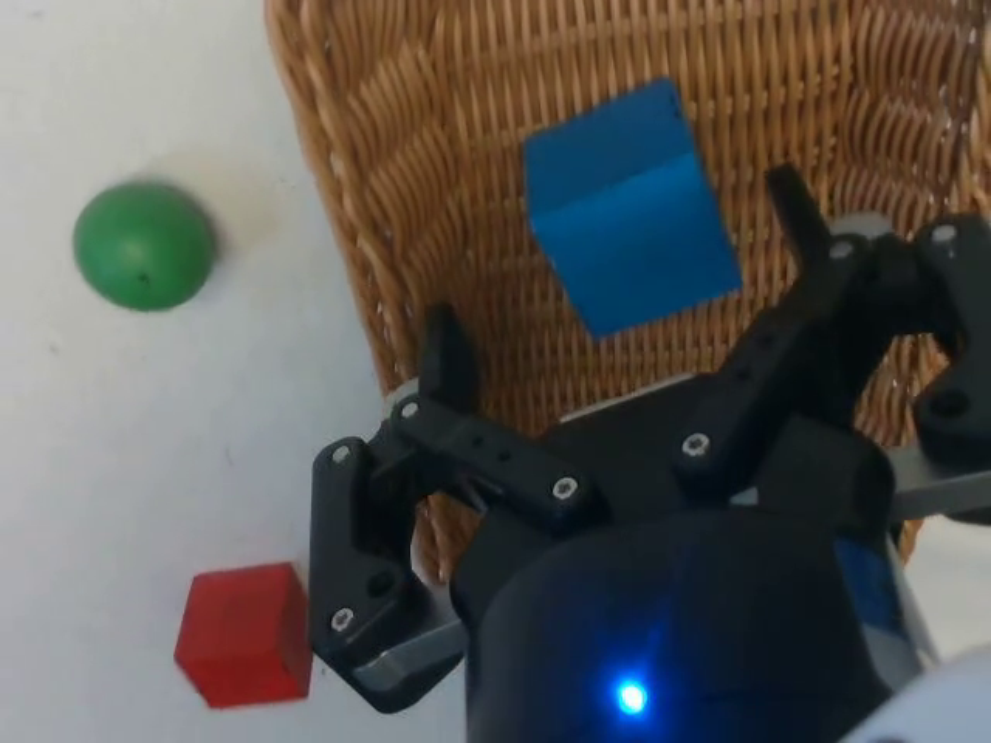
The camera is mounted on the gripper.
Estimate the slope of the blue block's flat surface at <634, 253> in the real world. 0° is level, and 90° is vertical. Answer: 1 deg.
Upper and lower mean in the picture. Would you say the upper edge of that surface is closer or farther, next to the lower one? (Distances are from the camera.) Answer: Closer.
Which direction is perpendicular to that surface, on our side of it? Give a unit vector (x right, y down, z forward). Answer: [-0.02, 0.65, -0.76]
